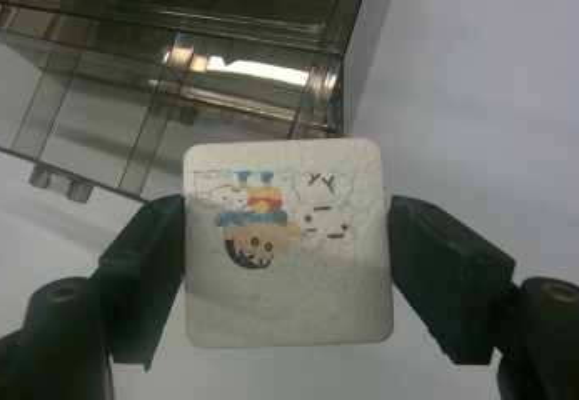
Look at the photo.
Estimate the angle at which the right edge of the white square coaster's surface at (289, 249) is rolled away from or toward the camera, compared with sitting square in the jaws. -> toward by 2 degrees
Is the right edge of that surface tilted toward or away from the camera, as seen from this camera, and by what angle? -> away by 5 degrees
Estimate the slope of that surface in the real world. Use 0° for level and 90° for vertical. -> 16 degrees
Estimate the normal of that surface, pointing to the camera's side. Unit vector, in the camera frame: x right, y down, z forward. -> [0.08, -0.06, -1.00]
